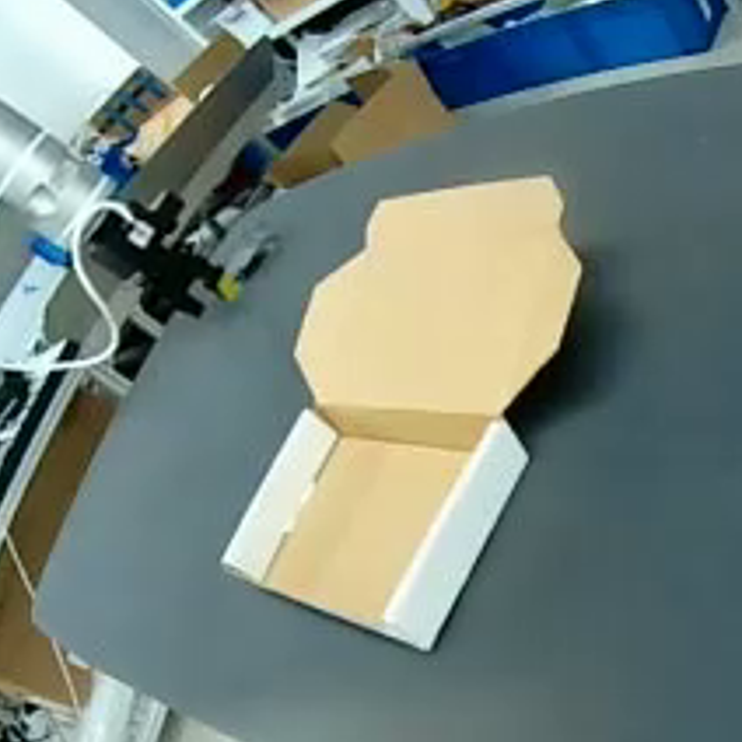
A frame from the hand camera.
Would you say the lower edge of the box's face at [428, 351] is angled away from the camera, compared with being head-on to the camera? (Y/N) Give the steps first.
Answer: Normal (right, down, forward): x=-0.71, y=-0.33, z=-0.62
Result: N
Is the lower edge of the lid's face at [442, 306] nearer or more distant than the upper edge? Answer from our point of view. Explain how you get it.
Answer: Normal (right, down, forward): x=-0.70, y=-0.35, z=-0.62
Result: Nearer
